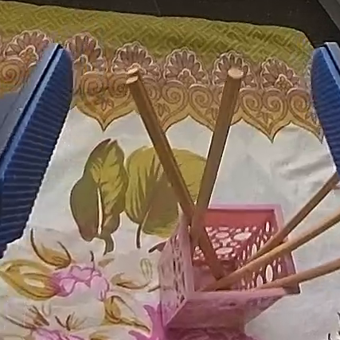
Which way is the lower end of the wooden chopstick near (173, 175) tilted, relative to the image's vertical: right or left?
Right

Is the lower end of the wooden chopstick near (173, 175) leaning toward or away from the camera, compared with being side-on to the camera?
Away

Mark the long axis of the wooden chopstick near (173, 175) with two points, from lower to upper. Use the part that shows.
(221, 278) and (130, 70)

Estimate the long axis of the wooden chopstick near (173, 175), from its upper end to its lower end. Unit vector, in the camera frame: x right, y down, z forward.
x=0.33, y=0.80, z=0.50

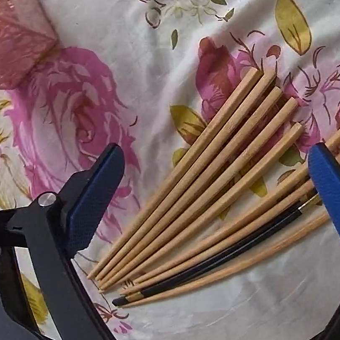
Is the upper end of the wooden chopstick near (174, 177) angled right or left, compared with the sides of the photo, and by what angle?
Right by 39°

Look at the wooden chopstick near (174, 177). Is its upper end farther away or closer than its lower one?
Closer

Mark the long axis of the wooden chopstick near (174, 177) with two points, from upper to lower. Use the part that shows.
(257, 70) and (89, 278)

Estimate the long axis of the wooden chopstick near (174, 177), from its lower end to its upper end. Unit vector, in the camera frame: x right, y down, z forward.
x=0.58, y=-0.74, z=-0.33

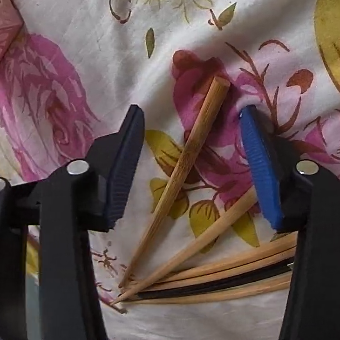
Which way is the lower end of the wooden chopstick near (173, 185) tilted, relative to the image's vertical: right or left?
Left

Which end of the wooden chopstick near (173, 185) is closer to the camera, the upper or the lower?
Upper

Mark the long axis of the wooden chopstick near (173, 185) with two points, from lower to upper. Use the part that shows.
(120, 287) and (223, 78)

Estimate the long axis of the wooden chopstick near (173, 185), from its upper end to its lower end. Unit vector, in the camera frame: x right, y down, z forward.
x=-0.30, y=0.69, z=0.65

